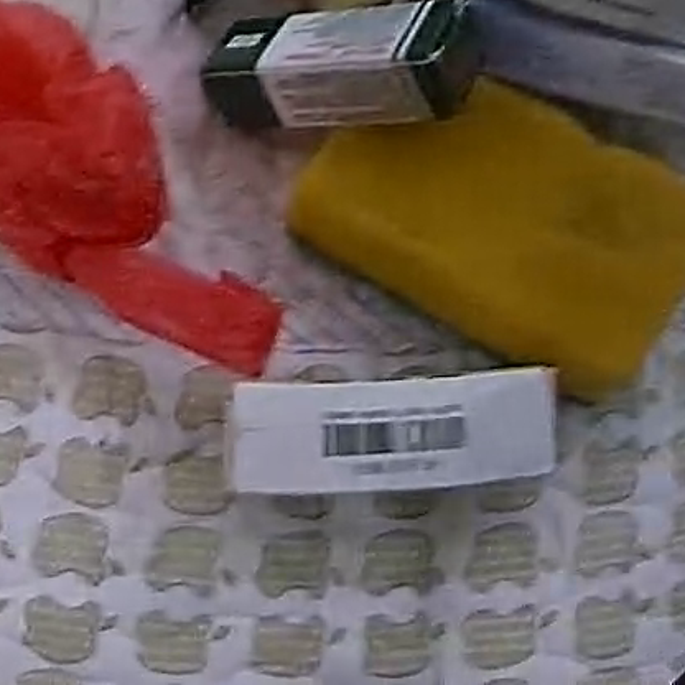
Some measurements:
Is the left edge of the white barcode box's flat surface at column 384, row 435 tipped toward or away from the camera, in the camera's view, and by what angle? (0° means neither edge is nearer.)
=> 9 degrees toward the camera
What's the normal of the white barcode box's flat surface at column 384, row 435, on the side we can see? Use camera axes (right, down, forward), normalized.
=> (0.12, -0.07, -0.99)
